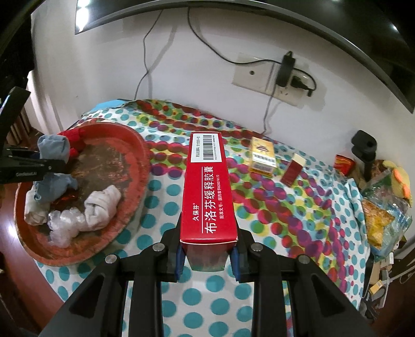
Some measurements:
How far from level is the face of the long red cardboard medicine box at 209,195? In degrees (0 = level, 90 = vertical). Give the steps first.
Normal (right, down, forward): [0.01, -0.72, -0.69]
Up: [0.13, -0.68, -0.72]
Result: 7 degrees
